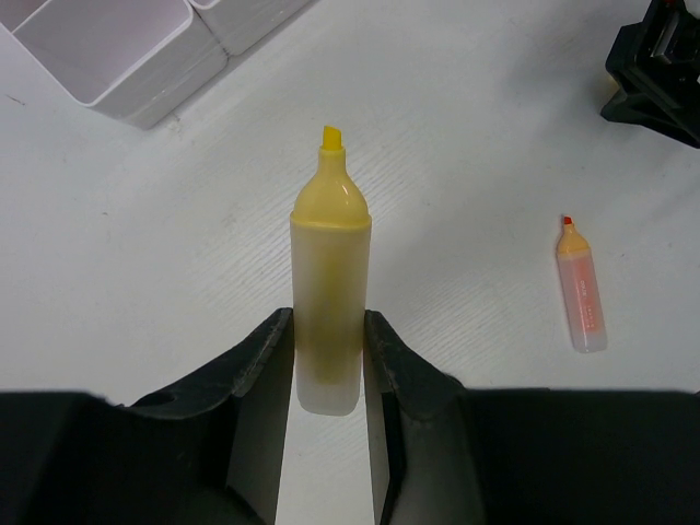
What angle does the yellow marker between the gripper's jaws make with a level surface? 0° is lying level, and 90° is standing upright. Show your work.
Ends: upper (x=331, y=127); lower (x=330, y=415)
Axis, lower to upper (right, down, forward): (0.03, -0.88, -0.47)
Up: (-0.05, 0.05, -1.00)
Result: 25°
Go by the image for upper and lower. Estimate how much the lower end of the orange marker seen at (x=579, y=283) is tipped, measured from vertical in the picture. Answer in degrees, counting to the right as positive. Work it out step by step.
Ends: lower (x=592, y=352); upper (x=566, y=216)
Result: 11
